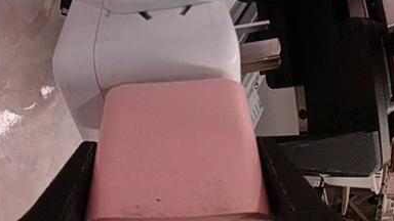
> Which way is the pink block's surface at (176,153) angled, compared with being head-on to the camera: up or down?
Up.
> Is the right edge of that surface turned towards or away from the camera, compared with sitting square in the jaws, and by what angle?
Towards by 4 degrees.
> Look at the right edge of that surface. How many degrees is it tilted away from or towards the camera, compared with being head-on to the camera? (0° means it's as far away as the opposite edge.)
Towards by 6 degrees.
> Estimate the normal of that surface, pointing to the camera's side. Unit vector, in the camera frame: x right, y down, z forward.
x=-0.05, y=-0.65, z=-0.76
